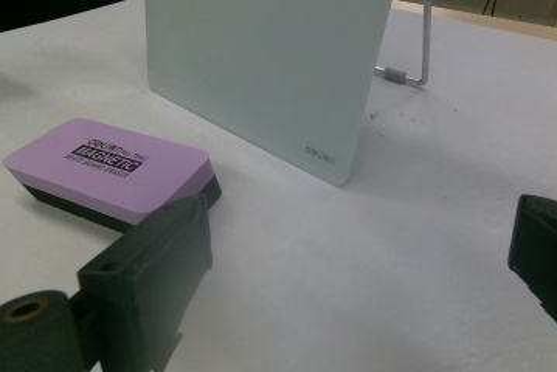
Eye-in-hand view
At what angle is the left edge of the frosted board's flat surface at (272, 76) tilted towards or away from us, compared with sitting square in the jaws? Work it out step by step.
Normal (right, down, forward): [-0.69, 0.27, -0.68]
Line between the fingertips: [0.99, 0.01, -0.14]
Result: Away by 36°.
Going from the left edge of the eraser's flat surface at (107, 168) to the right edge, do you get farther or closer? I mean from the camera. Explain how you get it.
Normal (right, down, forward): [-0.14, -0.71, -0.69]
Result: Closer.
